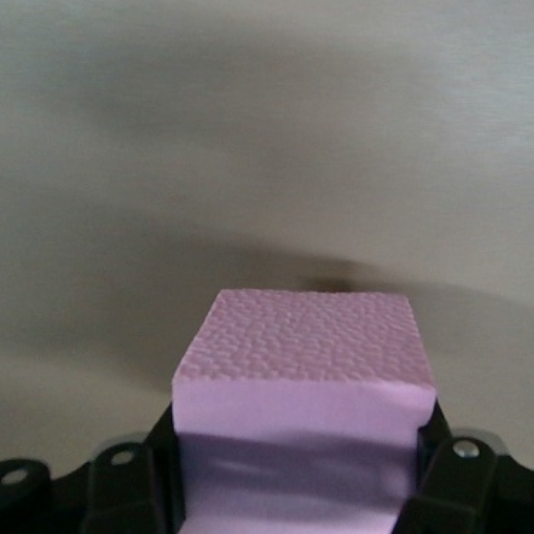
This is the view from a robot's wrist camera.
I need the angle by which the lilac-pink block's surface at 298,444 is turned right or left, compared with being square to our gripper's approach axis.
4 degrees right
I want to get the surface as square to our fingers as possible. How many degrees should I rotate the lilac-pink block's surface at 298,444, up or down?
turn it 4 degrees up
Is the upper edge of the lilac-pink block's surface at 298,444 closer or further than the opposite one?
closer
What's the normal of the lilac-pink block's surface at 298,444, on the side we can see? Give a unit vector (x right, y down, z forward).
(-0.05, 0.31, -0.95)
